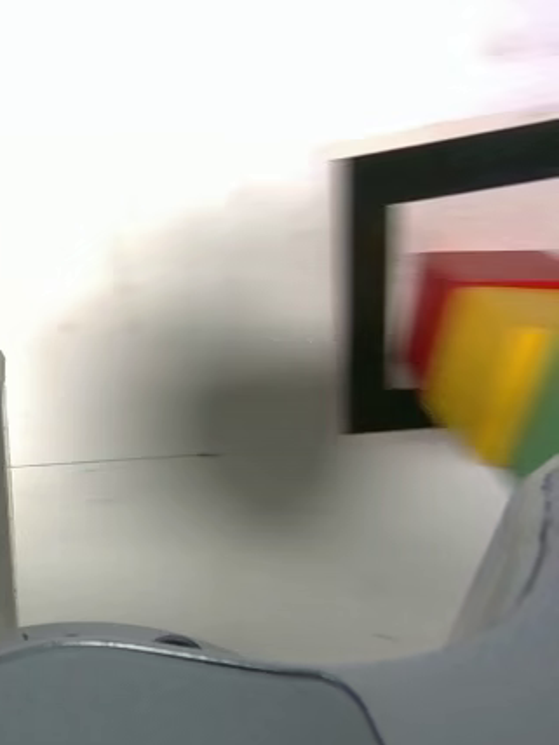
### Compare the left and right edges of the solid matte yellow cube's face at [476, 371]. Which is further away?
left

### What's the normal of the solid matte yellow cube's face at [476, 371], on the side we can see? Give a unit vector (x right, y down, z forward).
(-0.99, -0.06, -0.15)

